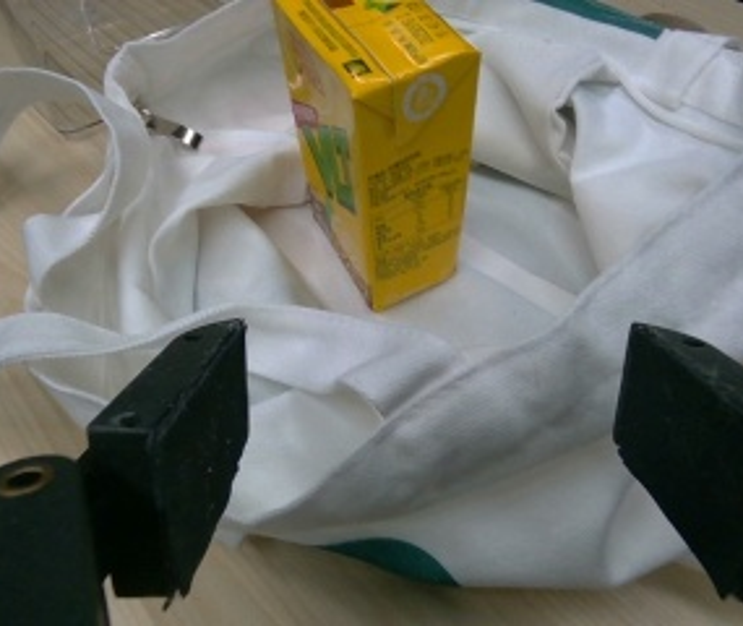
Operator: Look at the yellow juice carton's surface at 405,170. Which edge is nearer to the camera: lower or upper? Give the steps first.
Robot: Normal (right, down, forward): x=0.46, y=0.72, z=-0.52
Result: upper
